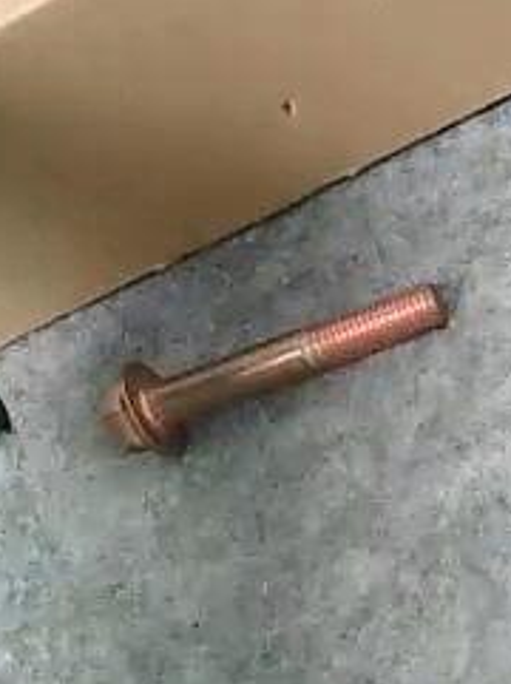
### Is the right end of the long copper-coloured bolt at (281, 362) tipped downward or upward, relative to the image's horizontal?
up

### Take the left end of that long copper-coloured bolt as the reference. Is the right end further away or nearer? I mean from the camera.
nearer

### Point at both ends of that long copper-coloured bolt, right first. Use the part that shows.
(444, 303) and (107, 426)

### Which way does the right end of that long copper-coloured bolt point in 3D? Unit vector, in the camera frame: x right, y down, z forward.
(0.85, -0.36, -0.38)

